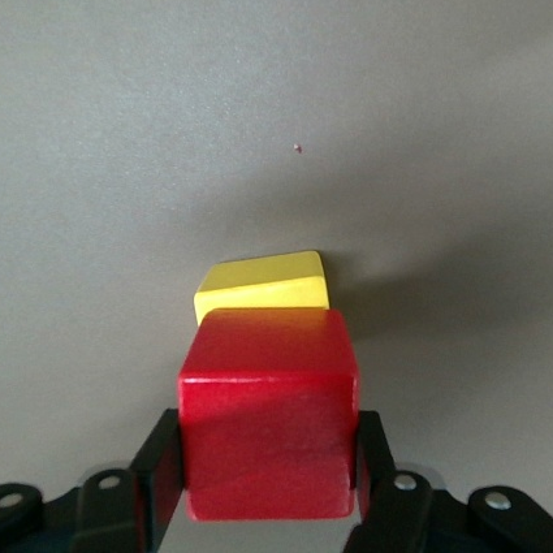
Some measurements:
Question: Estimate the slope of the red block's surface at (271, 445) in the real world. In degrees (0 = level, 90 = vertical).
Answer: 3°

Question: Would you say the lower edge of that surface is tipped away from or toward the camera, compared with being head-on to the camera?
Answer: away from the camera

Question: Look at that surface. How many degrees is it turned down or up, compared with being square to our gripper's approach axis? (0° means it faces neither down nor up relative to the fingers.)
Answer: 5° down

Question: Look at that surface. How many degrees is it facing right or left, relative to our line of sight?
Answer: 3° left

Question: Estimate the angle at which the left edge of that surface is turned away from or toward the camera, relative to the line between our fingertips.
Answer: 1° toward the camera

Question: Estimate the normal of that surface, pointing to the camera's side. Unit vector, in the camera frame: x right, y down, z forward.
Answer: [-0.03, 0.23, -0.97]

